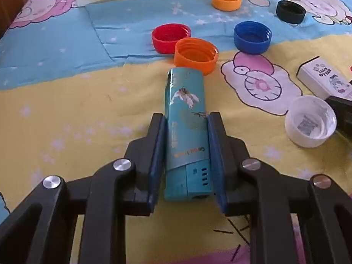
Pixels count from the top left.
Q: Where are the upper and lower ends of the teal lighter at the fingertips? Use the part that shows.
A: (184,66) and (189,200)
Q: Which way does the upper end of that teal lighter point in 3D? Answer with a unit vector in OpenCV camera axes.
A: (-0.01, -0.88, 0.48)
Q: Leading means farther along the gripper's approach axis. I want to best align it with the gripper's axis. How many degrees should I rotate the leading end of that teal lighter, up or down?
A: turn it 28 degrees down
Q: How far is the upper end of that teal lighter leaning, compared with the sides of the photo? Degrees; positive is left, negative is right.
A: 2
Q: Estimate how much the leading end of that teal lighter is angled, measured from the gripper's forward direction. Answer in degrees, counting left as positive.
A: 2
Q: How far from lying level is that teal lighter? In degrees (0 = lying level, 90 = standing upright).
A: 3 degrees
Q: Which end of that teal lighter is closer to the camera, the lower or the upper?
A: lower
